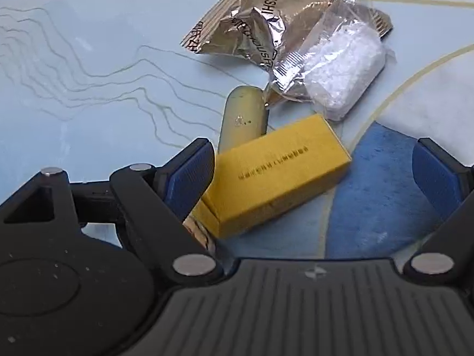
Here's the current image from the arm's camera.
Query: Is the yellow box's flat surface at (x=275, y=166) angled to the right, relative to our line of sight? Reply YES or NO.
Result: YES
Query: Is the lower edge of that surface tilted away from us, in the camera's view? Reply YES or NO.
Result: NO
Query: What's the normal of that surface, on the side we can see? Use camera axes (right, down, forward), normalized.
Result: (0.15, -0.24, -0.96)
